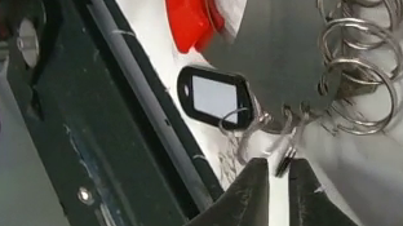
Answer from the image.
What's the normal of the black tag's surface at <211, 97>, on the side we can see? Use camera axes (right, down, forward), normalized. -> [-0.80, 0.18, -0.58]
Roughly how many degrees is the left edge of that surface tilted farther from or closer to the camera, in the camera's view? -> Farther by 53 deg.
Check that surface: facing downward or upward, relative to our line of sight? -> Down.
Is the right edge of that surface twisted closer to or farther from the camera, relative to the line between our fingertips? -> Closer.
